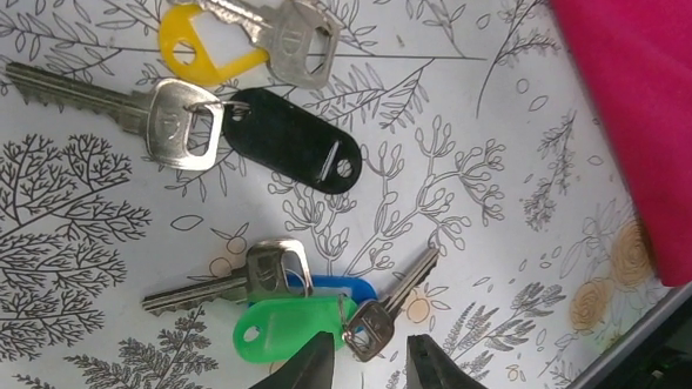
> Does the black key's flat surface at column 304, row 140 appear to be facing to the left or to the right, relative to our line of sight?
to the right
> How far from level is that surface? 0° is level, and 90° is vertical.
3 degrees
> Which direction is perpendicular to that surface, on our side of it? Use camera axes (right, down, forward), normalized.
x=0.42, y=0.07, z=-0.90
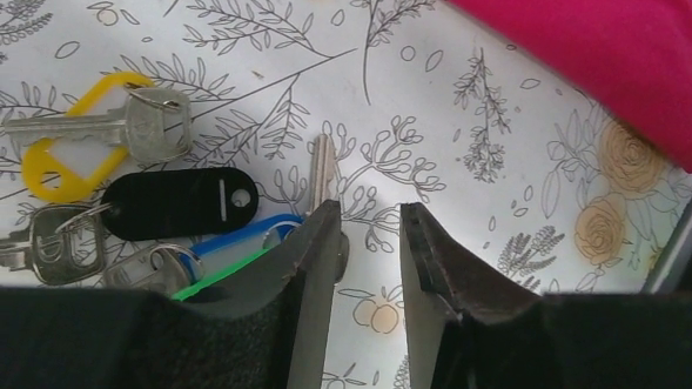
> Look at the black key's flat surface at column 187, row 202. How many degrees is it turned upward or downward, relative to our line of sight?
0 degrees
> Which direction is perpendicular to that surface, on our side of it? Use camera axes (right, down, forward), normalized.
x=0.28, y=-0.01, z=-0.96
